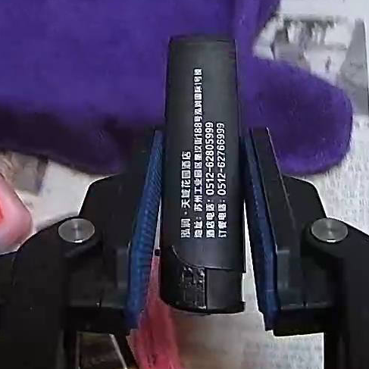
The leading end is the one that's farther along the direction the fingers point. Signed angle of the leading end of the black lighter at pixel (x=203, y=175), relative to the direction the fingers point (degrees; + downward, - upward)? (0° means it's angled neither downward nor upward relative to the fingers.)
-34
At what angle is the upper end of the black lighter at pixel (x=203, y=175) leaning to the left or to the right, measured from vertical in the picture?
right by 1°
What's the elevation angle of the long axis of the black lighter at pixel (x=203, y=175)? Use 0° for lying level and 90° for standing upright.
1°
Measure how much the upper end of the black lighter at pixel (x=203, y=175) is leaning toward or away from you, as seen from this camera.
away by 24°
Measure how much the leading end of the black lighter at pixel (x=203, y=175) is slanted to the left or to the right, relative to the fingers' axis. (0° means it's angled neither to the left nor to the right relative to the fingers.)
right by 1°
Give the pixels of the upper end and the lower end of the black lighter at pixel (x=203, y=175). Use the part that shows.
(x=204, y=35) and (x=201, y=314)
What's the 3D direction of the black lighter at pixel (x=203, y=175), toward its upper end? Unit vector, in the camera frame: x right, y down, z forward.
[0.03, -0.93, 0.36]
